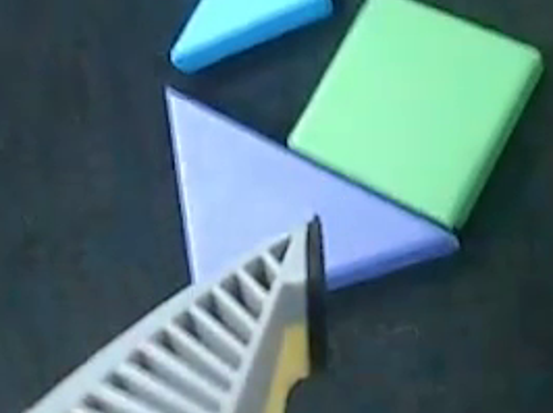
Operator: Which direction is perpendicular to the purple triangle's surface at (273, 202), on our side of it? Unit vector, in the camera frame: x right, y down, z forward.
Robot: x=-0.36, y=-0.26, z=-0.90
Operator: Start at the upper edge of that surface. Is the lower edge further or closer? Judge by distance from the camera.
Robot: Closer.
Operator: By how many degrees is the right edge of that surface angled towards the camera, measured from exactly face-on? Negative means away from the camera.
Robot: 22
